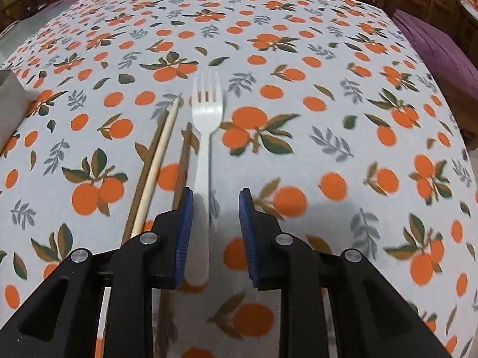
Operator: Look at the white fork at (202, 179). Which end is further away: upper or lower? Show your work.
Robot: Ends: upper (209, 72); lower (197, 285)
Axis, lower to upper (right, down, forward): [-0.03, -0.89, 0.45]
Result: the upper end
